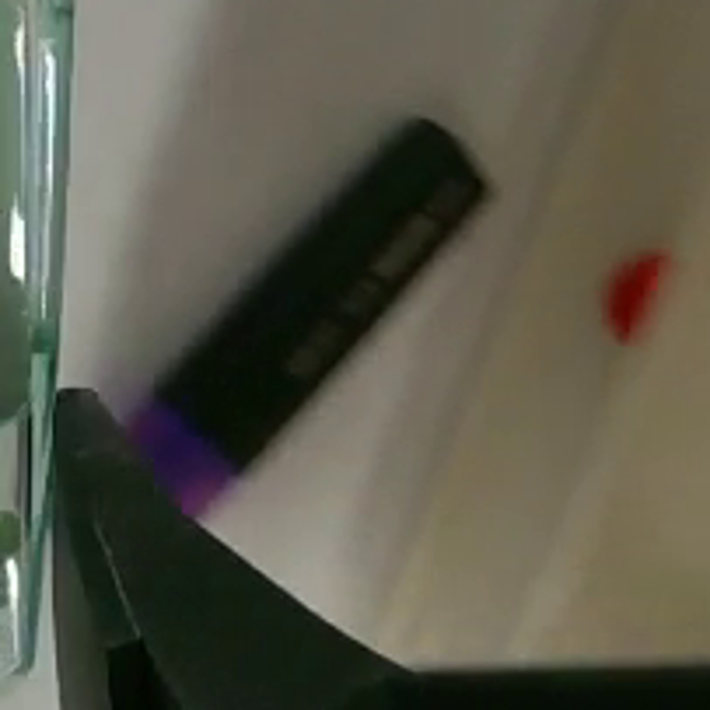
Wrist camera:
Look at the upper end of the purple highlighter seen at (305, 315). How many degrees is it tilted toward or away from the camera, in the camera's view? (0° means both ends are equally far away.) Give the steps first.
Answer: Ends: upper (461, 143); lower (153, 481)
Axis, lower to upper (right, down, forward): [0.66, -0.74, 0.14]
Result: 8 degrees away from the camera
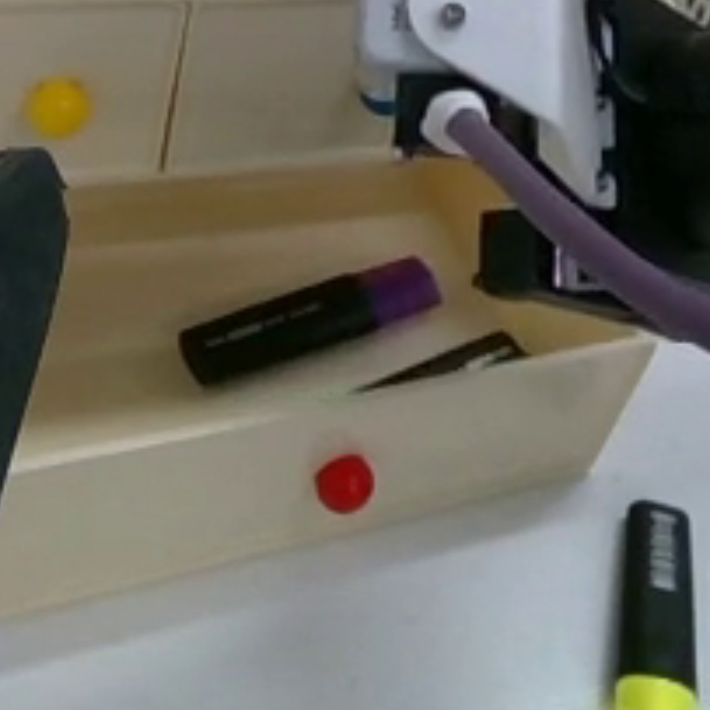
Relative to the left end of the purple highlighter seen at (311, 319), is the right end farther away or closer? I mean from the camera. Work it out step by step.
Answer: Ends: right (435, 277); left (184, 362)
Axis, left to right (right, down, forward): [0.86, -0.30, 0.41]
Result: Farther away
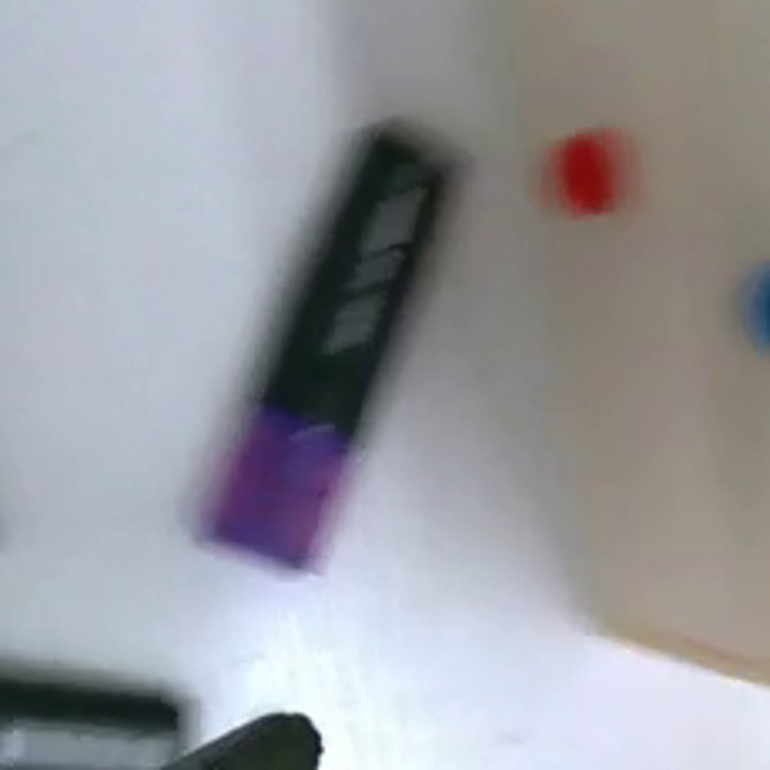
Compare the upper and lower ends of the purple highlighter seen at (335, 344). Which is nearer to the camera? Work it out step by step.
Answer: Ends: upper (418, 132); lower (253, 554)
Axis, lower to upper (right, down, forward): [0.35, -0.92, 0.18]
Result: The lower end
